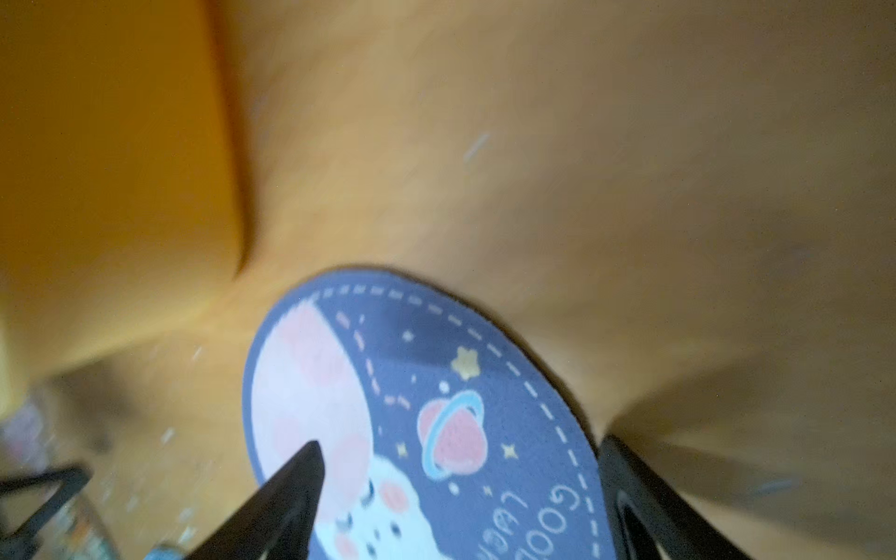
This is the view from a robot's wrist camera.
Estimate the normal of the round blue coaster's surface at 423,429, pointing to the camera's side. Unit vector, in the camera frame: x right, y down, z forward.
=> (-0.39, 0.22, -0.90)
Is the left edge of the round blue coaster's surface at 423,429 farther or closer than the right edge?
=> Farther
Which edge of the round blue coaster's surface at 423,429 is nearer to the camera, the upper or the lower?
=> Upper
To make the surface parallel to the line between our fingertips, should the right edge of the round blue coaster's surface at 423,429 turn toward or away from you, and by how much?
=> Turn it 22 degrees away from me
